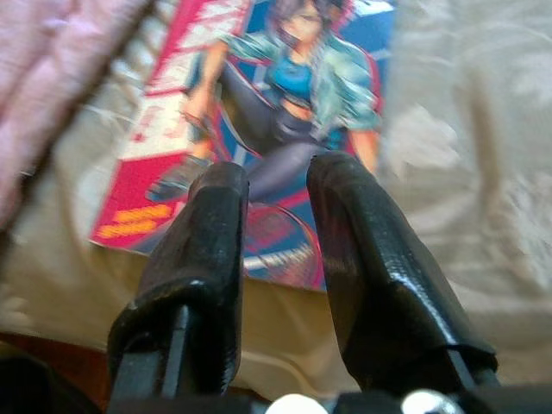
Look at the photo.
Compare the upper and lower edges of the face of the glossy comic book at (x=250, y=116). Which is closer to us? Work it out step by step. Normal (right, down, forward): [-0.14, -0.31, -0.94]
Result: lower
